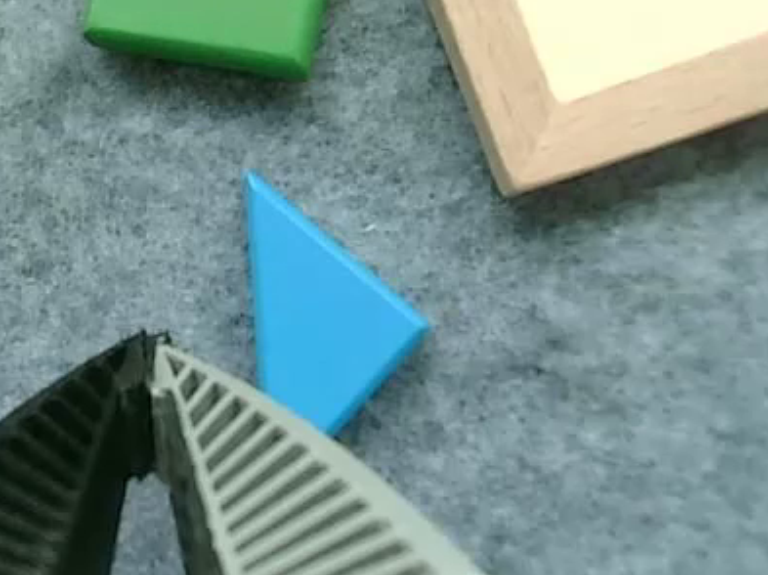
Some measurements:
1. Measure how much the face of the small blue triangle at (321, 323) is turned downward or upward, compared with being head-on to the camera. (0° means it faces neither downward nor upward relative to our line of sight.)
0°
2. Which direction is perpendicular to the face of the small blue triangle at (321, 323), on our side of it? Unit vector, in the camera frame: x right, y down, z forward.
[0.03, -0.04, -1.00]
